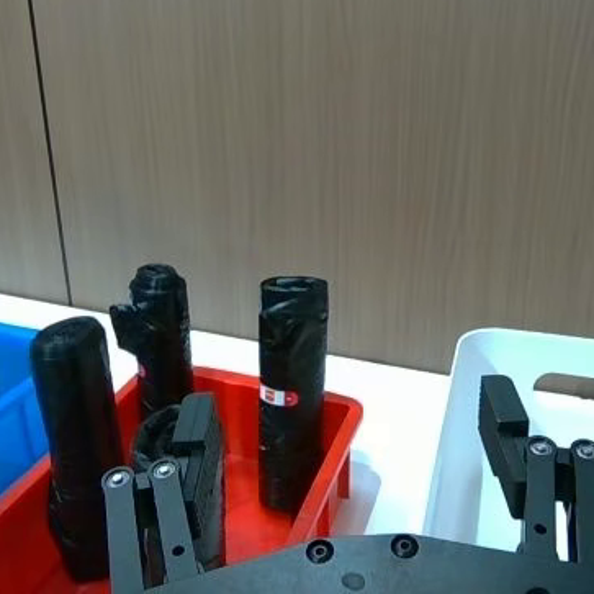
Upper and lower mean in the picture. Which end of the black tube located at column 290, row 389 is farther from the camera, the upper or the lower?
The lower end
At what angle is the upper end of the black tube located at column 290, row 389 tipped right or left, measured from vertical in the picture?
Right by 2 deg
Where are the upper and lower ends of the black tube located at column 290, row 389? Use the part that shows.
column 293, row 277 and column 286, row 511
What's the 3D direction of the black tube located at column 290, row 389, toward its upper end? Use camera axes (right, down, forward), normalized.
[0.03, -0.95, -0.32]
